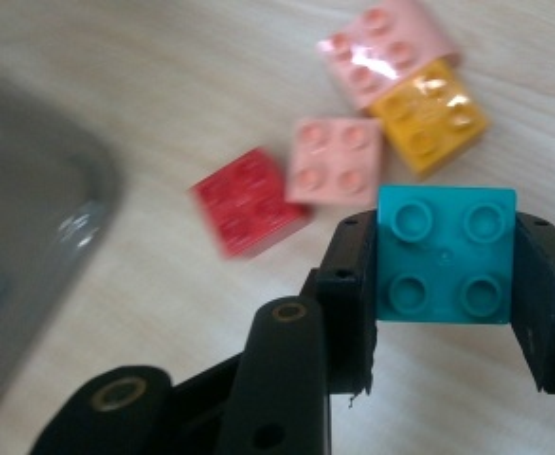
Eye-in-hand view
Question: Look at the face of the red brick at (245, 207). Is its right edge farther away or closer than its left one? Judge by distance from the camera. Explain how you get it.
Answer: Normal (right, down, forward): (-0.33, -0.09, -0.94)
Result: closer

